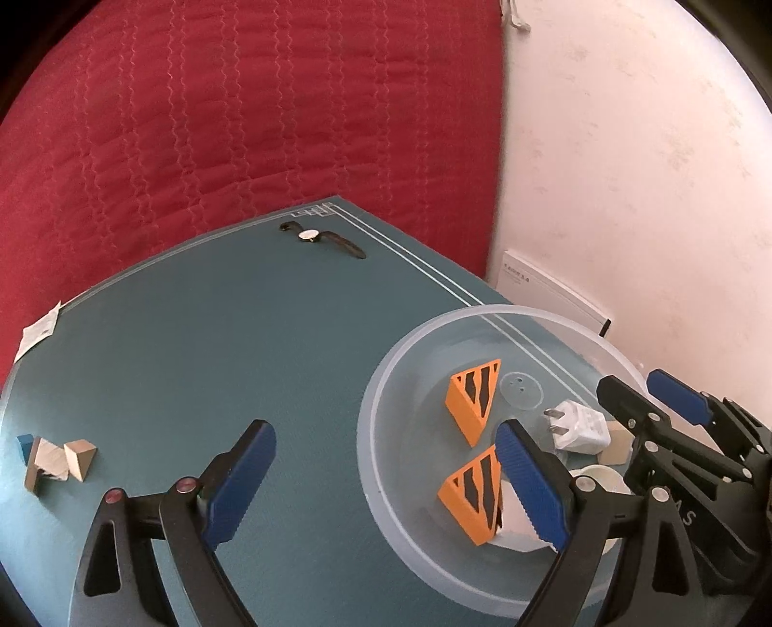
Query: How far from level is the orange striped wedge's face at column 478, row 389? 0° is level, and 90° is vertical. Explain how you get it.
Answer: Normal (right, down, forward): [0.00, -0.78, -0.63]
Up: [0.00, -0.78, -0.63]
Result: 1°.
